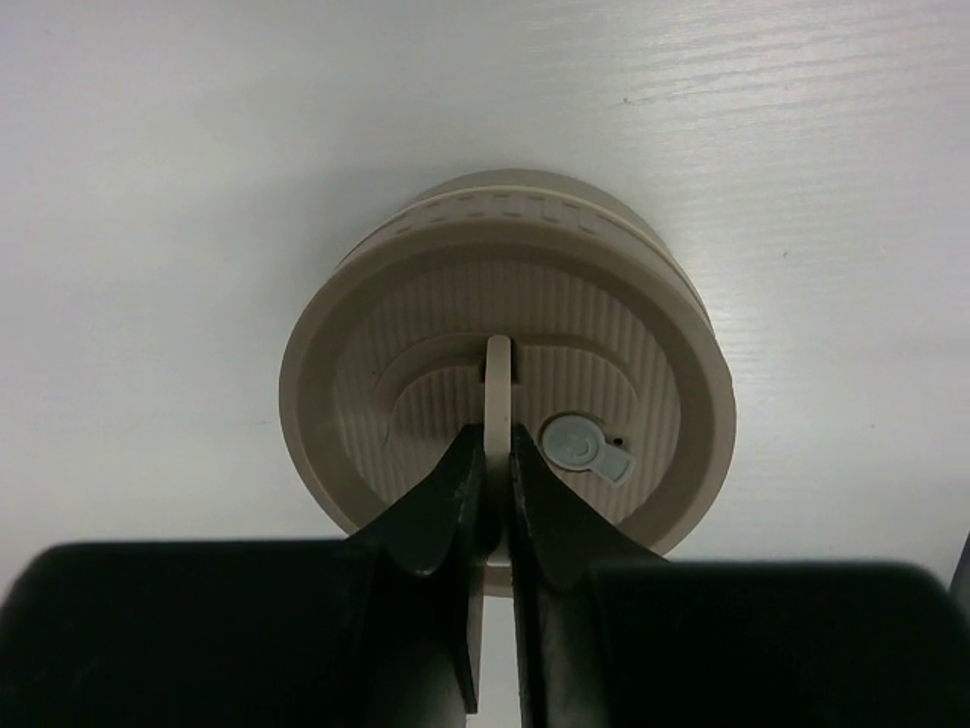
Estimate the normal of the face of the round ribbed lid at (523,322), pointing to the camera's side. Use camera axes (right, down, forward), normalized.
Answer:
(-0.07, 0.49, -0.87)
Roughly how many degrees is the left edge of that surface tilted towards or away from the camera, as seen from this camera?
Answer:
away by 1 degree
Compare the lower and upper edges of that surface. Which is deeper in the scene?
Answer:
lower
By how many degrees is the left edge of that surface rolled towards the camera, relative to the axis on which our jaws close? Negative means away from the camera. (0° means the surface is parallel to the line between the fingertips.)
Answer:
-3
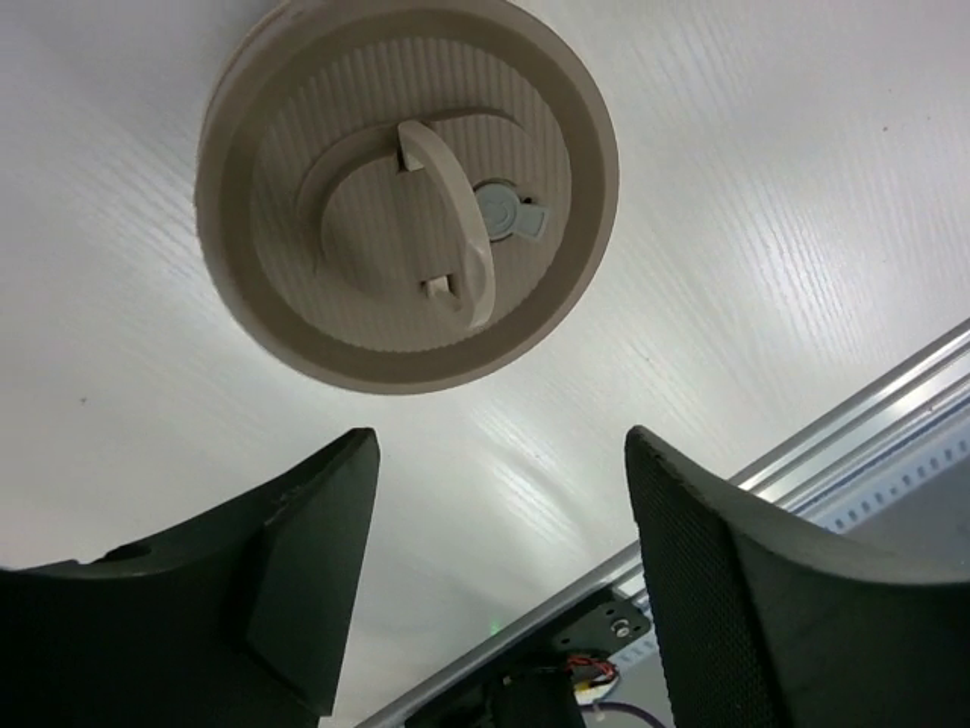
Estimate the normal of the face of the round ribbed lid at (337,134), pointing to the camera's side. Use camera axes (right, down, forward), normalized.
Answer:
(0.26, 0.58, -0.77)
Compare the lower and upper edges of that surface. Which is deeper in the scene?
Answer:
lower
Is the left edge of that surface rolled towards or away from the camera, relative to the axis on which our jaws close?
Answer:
towards
